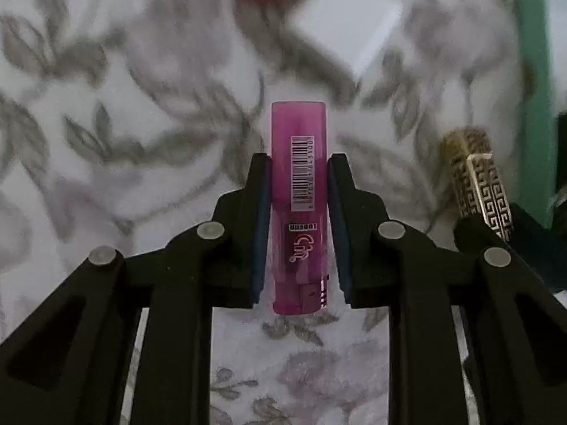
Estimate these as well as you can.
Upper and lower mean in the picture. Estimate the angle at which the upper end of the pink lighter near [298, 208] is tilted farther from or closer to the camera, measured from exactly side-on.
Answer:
Closer by 12 degrees.
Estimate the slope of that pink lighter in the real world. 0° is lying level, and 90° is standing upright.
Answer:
4 degrees.
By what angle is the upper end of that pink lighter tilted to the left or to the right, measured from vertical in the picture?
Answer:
Left by 1 degree.
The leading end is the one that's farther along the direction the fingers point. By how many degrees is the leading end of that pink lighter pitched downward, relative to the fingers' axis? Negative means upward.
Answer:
-63
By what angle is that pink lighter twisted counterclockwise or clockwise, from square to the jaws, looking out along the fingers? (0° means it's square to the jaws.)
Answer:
CCW by 1 degree.
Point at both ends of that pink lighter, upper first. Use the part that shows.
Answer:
[296, 101] and [300, 314]
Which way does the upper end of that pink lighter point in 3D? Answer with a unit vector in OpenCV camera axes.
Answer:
(-0.02, -0.98, -0.19)
